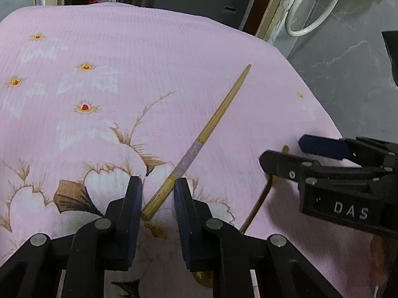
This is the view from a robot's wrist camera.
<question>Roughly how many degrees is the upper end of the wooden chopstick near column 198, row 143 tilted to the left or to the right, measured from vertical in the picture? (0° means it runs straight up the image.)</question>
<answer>right by 35 degrees</answer>
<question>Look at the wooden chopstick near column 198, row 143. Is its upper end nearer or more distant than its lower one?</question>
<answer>more distant</answer>
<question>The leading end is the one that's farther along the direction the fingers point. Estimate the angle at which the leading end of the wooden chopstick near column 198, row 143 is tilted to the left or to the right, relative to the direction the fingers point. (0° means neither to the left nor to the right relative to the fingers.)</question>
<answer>right by 38 degrees</answer>
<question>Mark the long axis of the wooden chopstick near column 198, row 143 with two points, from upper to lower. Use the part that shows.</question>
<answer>column 250, row 64 and column 142, row 219</answer>
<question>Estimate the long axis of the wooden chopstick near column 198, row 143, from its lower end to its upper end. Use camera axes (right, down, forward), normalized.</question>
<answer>[0.44, -0.64, 0.63]</answer>
